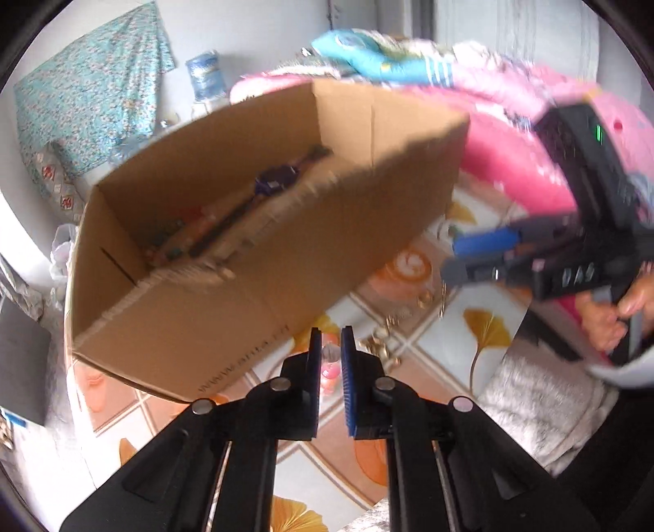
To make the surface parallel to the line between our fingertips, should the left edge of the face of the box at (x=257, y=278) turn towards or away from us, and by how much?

Turn it away from us by 40 degrees

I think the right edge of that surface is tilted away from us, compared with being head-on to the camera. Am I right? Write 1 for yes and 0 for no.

1

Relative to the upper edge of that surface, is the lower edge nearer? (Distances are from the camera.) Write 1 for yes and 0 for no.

0

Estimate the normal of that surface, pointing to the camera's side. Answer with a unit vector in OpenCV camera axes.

x=0.65, y=0.60, z=-0.47

